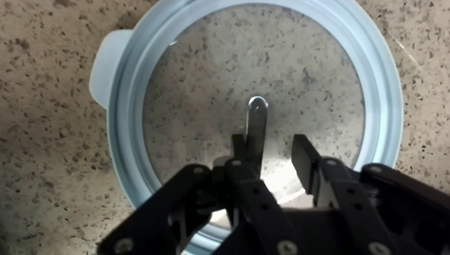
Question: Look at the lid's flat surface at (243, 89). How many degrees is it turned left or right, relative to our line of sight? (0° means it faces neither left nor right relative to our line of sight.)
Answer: Right by 13 degrees.

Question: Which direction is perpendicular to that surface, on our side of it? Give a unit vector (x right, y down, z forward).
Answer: (0.15, 0.10, -0.98)

